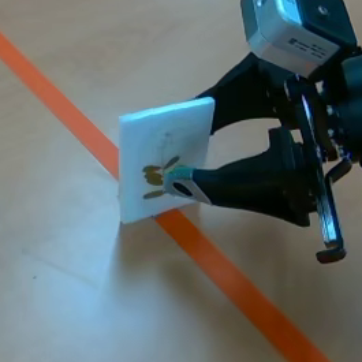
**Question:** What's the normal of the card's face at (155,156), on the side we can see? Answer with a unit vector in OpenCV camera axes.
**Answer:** [0.44, 0.63, -0.64]

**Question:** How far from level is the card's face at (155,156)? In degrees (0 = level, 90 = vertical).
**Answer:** 80 deg.

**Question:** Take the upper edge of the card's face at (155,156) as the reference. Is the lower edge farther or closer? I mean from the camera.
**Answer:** Farther.

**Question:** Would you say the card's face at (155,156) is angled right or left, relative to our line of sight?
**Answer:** Right.

